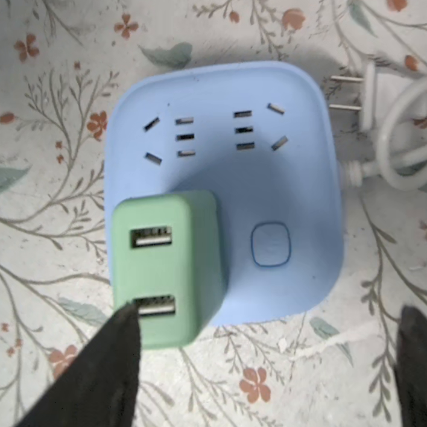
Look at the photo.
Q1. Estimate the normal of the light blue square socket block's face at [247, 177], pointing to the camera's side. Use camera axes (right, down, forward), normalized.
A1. [-0.20, 0.05, -0.98]

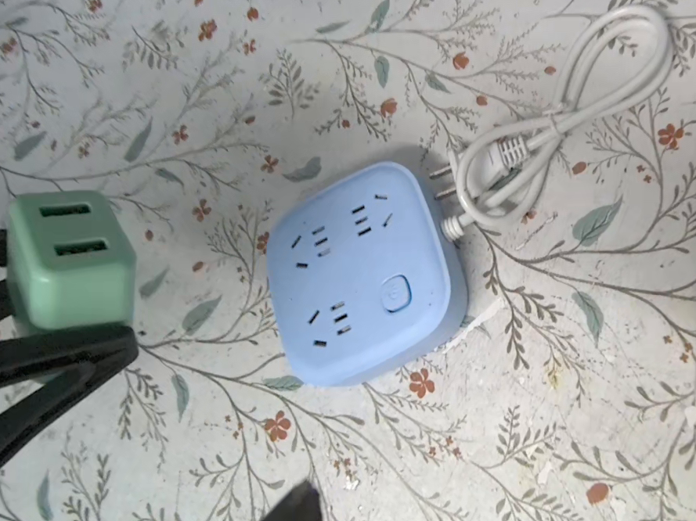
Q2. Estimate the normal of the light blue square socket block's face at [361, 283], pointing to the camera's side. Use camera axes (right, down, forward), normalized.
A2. [-0.51, -0.22, -0.83]

